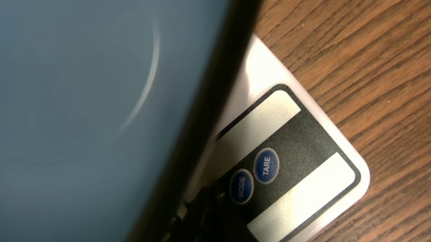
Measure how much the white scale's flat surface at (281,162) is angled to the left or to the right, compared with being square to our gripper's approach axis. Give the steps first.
Normal (right, down, forward): (-0.06, 0.03, -1.00)
Fingers: (0.01, -0.44, 0.90)
Result: 3 degrees left
